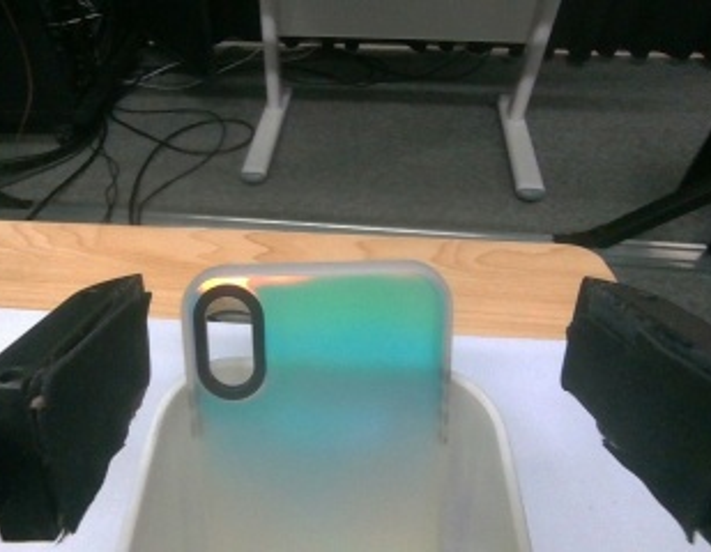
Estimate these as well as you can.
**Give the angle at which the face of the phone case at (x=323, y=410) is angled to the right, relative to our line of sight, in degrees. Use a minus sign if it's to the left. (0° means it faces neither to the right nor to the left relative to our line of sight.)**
6

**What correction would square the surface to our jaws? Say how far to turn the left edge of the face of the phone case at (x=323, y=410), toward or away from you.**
turn it 3° away from me

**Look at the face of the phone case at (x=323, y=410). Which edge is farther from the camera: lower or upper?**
the lower edge

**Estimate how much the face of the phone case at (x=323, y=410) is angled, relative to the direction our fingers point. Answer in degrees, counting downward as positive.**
-1

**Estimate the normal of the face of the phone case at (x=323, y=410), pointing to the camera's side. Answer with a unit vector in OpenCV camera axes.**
x=0.15, y=0.30, z=-0.94

